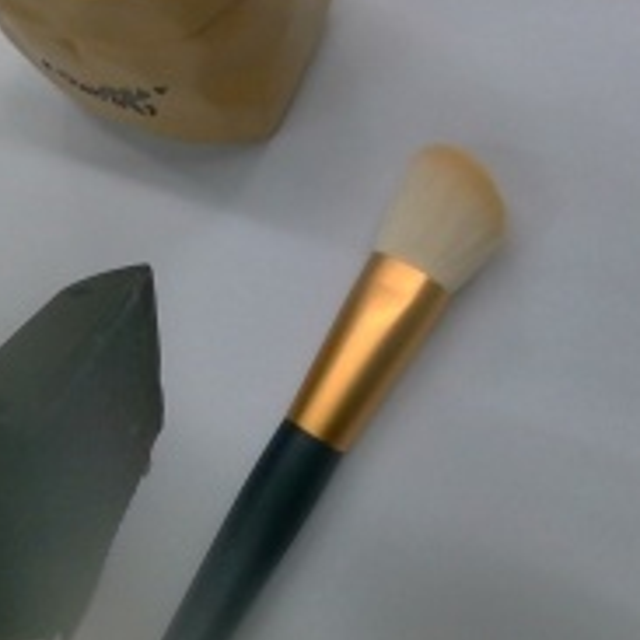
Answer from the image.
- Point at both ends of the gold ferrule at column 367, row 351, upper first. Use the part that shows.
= column 418, row 270 and column 314, row 434
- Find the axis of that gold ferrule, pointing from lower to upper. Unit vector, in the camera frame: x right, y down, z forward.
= x=0.54, y=-0.84, z=0.03
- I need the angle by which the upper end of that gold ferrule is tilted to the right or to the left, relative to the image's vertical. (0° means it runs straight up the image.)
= 32 degrees to the right
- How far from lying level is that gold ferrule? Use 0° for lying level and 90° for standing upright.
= 2 degrees
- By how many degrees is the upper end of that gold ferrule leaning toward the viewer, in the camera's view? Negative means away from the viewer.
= -2
